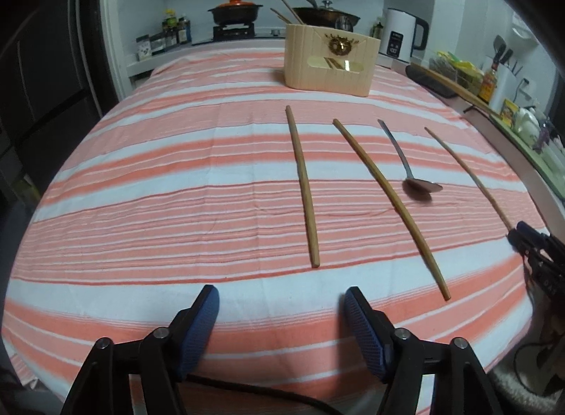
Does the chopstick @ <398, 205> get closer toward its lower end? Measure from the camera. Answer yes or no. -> yes
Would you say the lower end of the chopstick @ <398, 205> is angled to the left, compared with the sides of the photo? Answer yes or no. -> no
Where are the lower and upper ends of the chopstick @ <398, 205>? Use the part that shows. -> <448, 300> and <333, 120>
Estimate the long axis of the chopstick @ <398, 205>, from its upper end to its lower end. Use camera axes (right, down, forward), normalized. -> (0.22, 0.74, -0.64)
